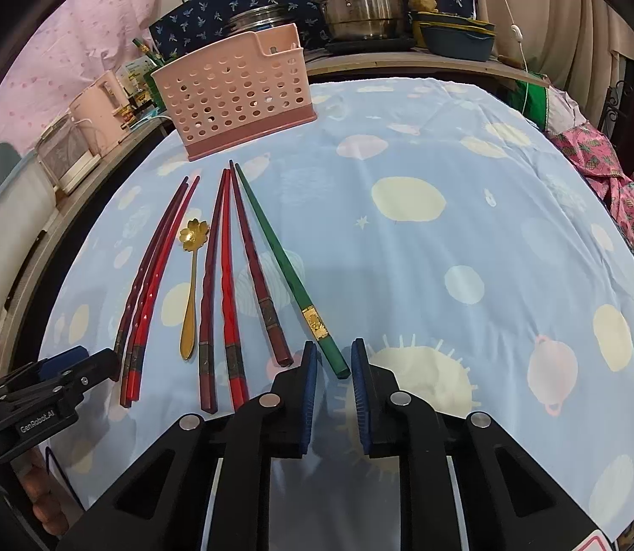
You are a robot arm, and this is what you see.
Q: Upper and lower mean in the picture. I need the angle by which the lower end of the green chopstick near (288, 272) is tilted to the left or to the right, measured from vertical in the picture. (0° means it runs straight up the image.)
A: 27 degrees right
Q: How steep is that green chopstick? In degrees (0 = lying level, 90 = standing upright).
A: 0 degrees
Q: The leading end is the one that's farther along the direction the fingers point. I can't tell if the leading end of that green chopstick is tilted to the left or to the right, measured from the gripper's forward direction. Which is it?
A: left
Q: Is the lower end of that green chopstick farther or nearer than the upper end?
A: nearer
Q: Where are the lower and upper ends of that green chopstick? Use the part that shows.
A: (345, 378) and (236, 163)
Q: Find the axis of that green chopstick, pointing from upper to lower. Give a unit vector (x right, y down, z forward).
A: (0.42, 0.69, -0.59)
